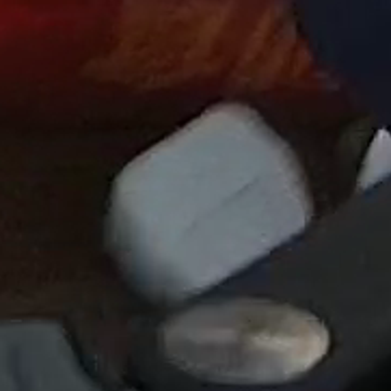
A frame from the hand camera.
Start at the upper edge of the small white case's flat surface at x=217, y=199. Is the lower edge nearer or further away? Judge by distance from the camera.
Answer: Nearer
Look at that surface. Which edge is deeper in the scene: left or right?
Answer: The right edge
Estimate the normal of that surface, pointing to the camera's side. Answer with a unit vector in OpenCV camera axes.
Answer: [0.40, -0.38, -0.84]
